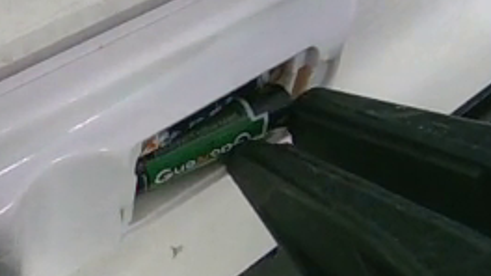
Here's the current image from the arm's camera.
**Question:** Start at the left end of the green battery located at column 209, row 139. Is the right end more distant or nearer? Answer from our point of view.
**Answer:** More distant.

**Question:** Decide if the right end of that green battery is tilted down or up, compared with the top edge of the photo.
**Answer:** Up.

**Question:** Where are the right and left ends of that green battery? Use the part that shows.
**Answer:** column 285, row 92 and column 136, row 184

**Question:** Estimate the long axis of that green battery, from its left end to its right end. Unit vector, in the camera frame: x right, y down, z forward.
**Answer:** [0.67, -0.44, 0.60]

